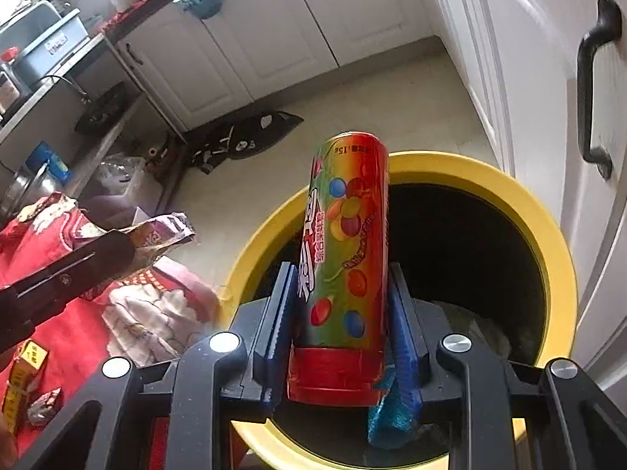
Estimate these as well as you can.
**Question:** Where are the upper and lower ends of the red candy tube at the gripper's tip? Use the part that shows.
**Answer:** (351, 131) and (335, 407)

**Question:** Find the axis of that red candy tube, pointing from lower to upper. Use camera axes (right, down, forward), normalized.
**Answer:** x=0.08, y=-0.94, z=0.32

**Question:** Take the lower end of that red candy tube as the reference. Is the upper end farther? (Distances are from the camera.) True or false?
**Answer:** true

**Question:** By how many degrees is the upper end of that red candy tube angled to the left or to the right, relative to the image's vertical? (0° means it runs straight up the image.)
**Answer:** 3° to the right

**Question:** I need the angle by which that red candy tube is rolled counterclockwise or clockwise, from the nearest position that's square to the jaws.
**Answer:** 4° clockwise

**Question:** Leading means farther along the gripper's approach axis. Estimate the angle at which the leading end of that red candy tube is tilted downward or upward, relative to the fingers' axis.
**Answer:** 48° upward

